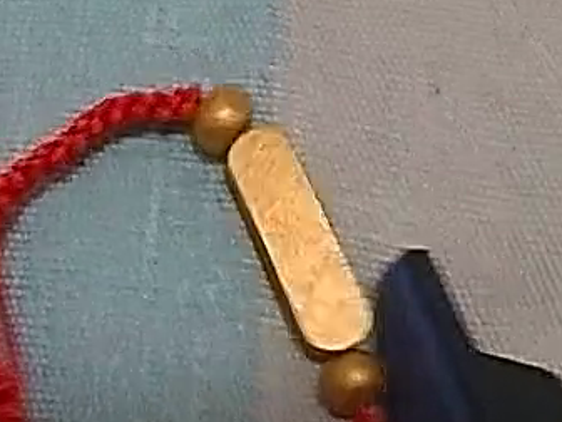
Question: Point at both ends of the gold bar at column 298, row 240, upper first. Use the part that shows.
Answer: column 250, row 128 and column 345, row 352

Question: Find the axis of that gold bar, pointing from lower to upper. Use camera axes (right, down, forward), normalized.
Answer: [-0.37, -0.87, 0.32]

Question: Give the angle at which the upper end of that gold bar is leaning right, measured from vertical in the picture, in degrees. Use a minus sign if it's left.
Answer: -23

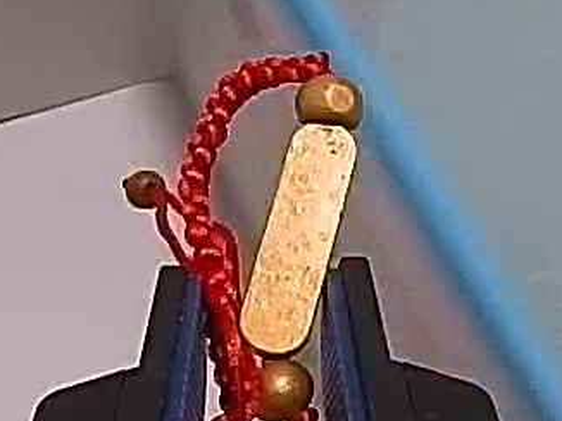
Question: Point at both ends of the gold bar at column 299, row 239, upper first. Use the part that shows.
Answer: column 333, row 124 and column 265, row 354

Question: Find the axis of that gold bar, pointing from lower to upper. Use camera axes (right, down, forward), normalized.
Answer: [0.27, -0.89, 0.38]

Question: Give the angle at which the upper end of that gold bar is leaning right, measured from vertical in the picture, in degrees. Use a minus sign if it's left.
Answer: 16

